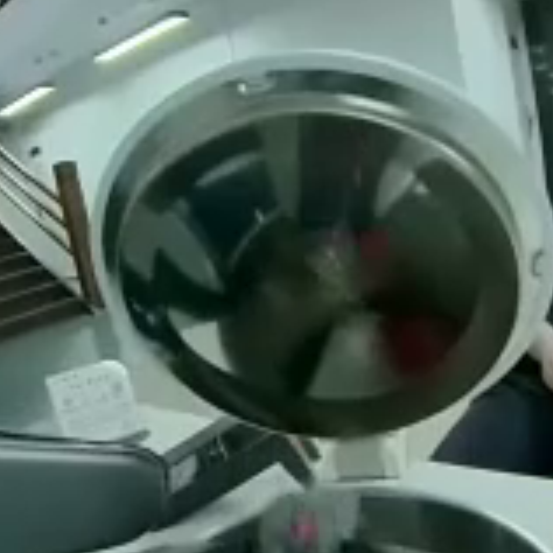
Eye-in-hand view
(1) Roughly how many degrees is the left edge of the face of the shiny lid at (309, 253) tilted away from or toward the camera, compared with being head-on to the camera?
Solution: 4° away from the camera
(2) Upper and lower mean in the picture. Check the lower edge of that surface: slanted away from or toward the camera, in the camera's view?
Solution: away from the camera
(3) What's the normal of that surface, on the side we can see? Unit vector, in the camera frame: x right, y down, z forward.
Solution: x=-0.12, y=0.54, z=-0.83
